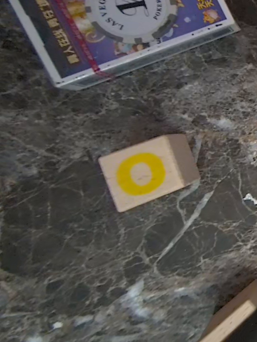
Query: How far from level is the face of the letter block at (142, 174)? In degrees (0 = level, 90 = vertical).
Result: 1°
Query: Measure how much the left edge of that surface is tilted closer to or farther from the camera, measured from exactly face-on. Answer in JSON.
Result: {"direction": "farther", "degrees": 21}
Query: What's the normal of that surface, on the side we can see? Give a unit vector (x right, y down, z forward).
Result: (-0.38, 0.08, -0.92)
